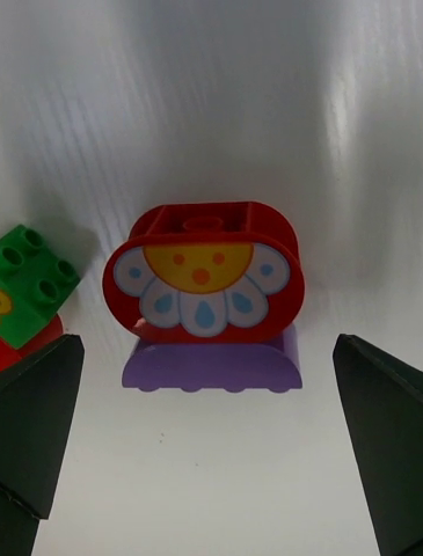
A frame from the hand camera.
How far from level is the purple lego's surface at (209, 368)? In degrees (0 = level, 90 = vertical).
0°
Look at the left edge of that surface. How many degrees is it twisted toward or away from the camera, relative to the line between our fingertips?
6° away
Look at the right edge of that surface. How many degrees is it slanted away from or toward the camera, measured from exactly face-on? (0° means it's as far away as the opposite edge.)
8° toward
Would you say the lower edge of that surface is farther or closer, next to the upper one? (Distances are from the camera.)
Farther
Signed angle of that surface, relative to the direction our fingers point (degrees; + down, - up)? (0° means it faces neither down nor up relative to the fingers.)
-22
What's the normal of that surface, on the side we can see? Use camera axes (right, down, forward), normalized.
x=-0.10, y=0.44, z=-0.89
